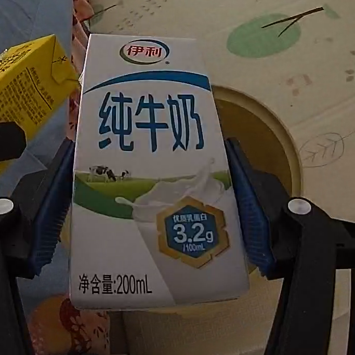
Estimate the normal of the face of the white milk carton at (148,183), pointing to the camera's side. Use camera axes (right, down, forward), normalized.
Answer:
x=0.15, y=-0.41, z=-0.90
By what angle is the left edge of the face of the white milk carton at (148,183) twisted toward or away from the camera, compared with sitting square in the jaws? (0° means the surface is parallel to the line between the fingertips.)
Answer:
toward the camera by 4 degrees
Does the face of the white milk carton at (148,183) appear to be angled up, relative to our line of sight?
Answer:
yes
